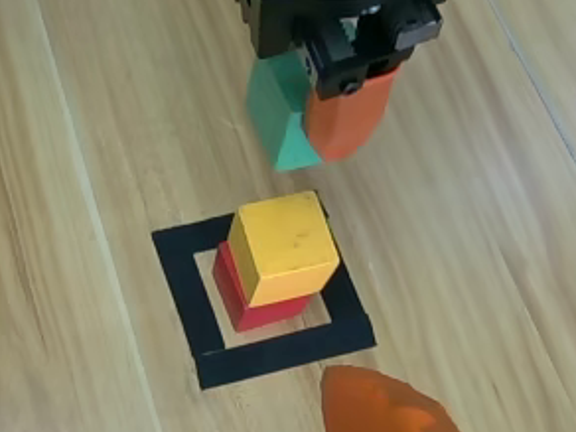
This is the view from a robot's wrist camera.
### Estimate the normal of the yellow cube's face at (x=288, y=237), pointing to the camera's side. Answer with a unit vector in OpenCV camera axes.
[0.15, -0.47, -0.87]

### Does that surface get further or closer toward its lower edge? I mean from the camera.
closer

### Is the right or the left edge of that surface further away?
the right edge

